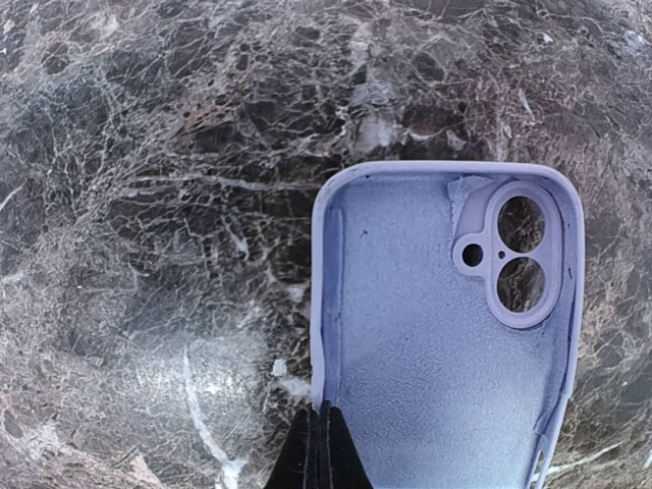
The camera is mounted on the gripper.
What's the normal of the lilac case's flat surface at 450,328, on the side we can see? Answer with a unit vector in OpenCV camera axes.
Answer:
x=-0.03, y=0.04, z=-1.00
